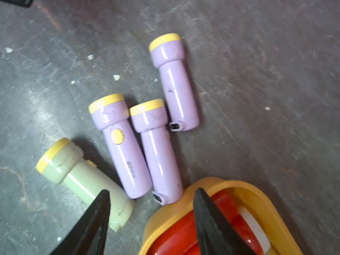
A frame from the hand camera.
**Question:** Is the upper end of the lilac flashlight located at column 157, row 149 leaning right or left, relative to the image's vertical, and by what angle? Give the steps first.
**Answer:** Ends: upper column 143, row 103; lower column 173, row 202
Result: left by 17 degrees

